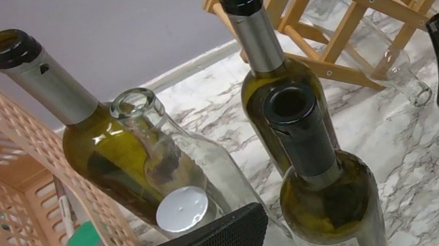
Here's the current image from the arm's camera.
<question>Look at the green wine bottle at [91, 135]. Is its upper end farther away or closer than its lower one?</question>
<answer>closer</answer>
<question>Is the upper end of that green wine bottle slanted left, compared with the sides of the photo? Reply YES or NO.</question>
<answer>YES</answer>
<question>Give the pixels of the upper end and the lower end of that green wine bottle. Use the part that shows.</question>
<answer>[12, 28] and [154, 224]</answer>
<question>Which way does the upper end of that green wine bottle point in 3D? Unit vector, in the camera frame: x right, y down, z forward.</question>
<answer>x=-0.29, y=-0.78, z=-0.56</answer>
